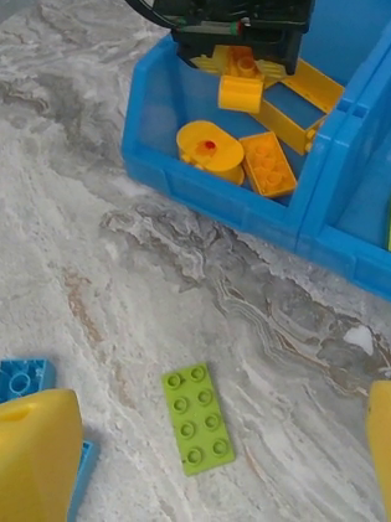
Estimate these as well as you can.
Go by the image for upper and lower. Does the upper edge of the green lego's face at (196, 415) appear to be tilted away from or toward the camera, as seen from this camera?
Away.

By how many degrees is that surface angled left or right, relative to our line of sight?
4° left.

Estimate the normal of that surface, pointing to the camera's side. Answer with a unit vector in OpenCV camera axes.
[-0.08, -0.49, -0.87]

